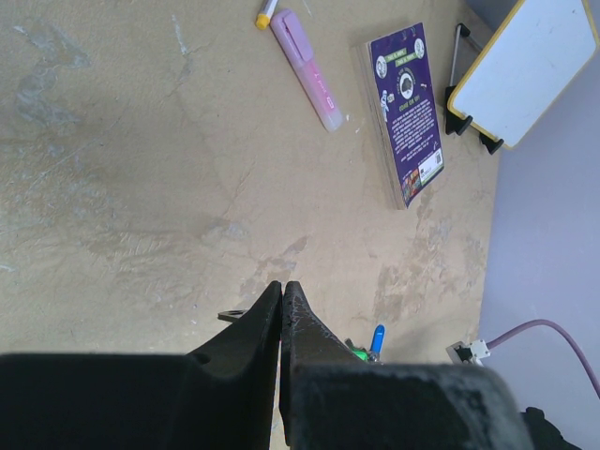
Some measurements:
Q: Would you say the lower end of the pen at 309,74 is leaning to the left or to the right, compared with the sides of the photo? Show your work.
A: Ends: lower 336,129; upper 279,12
Result: right
